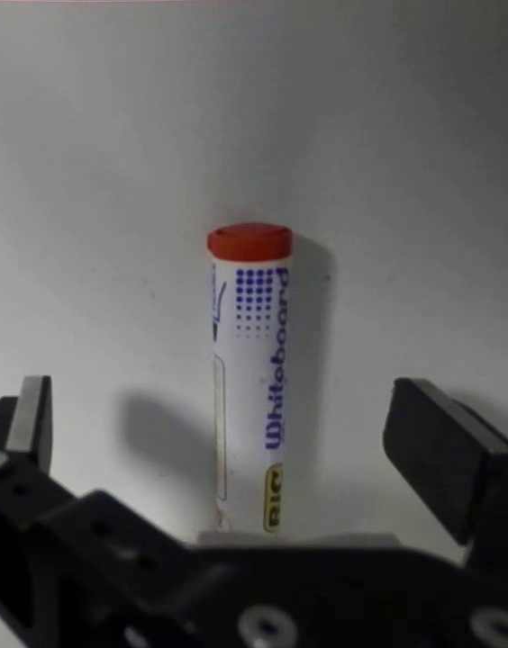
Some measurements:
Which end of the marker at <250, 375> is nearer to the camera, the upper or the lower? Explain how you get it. Ends: upper <254, 222>; lower <246, 532>
Axis, lower to upper (right, down, forward): (0.02, -0.92, -0.40)
Result: The upper end
